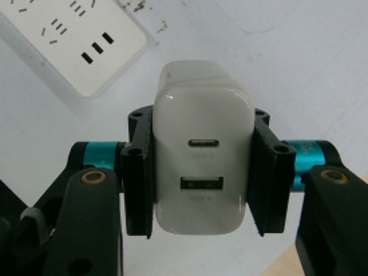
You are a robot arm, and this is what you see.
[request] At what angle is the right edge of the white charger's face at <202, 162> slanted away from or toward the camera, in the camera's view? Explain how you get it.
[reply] Normal (right, down, forward): x=0.07, y=0.30, z=-0.95
Result: 8 degrees away from the camera.
